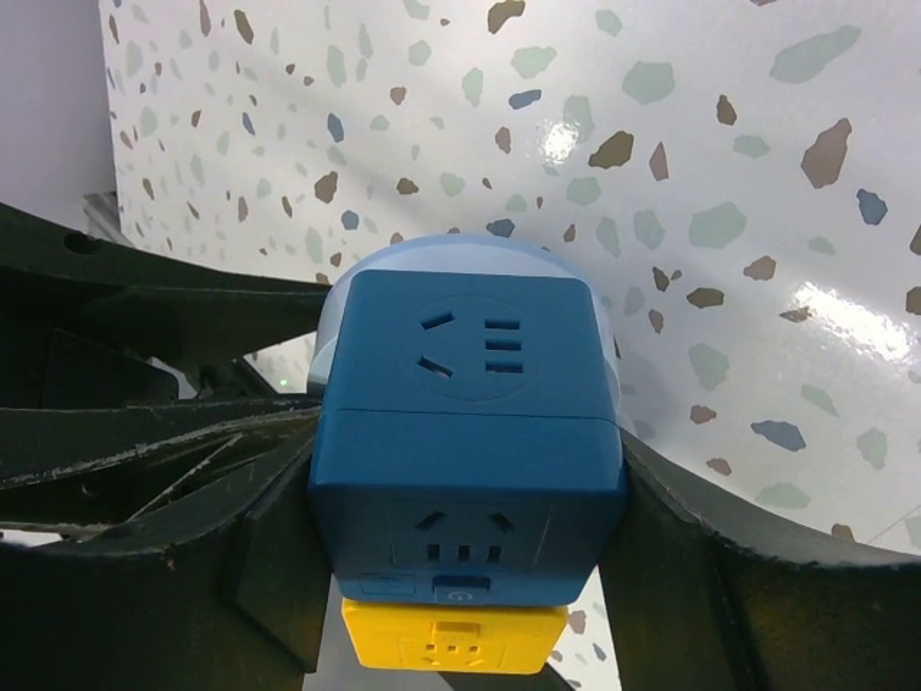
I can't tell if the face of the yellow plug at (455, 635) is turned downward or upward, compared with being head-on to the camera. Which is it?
Down.
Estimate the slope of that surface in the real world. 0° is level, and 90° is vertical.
41 degrees.
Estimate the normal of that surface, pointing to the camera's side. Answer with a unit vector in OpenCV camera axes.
[0.00, 0.65, -0.76]
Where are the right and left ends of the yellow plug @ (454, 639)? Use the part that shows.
(568, 641) and (339, 637)
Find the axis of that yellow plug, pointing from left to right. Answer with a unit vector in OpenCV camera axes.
[1.00, 0.06, 0.06]
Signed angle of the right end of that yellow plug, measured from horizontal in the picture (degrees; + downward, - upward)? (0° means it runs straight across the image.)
1
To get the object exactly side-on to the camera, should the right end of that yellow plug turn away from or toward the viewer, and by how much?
Turn it 4 degrees toward the viewer.
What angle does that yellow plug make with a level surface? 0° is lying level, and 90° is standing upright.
40 degrees.
